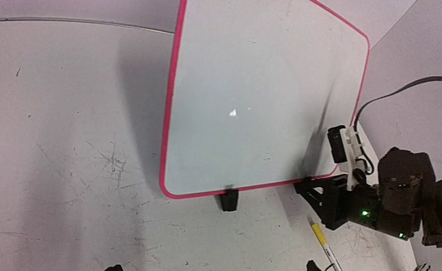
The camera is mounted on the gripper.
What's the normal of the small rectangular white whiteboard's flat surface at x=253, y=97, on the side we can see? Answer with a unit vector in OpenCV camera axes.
(0.44, 0.34, -0.83)

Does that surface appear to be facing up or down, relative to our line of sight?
Down.

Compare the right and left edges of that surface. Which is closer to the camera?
Left.

